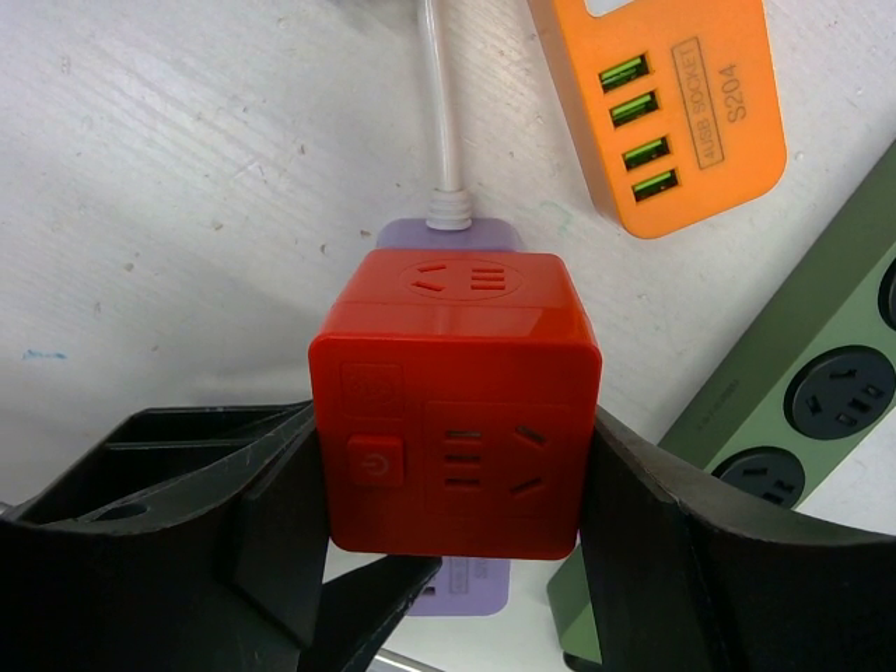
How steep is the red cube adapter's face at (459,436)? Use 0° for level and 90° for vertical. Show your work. Normal (right, down, forward): x=-0.07, y=0.41, z=-0.91
Up: x=0.01, y=0.42, z=-0.91
Result: 4 degrees.
